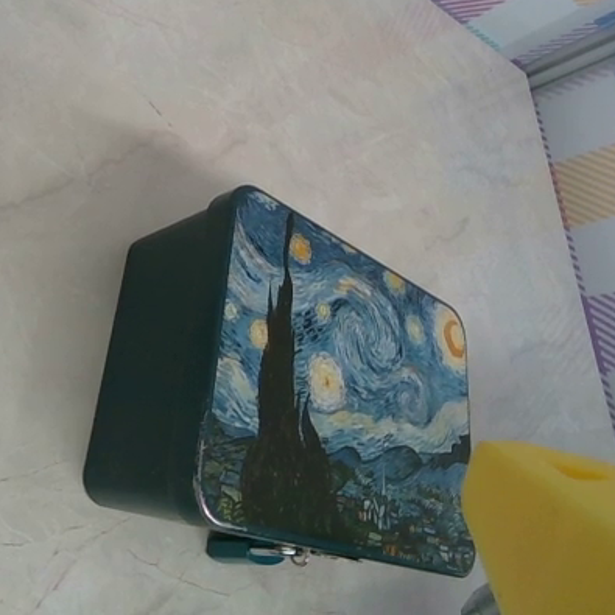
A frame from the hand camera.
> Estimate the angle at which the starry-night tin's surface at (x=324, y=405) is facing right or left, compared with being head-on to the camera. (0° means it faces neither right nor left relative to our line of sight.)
right by 52 degrees
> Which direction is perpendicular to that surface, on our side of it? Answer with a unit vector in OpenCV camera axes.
x=0.77, y=-0.19, z=-0.61
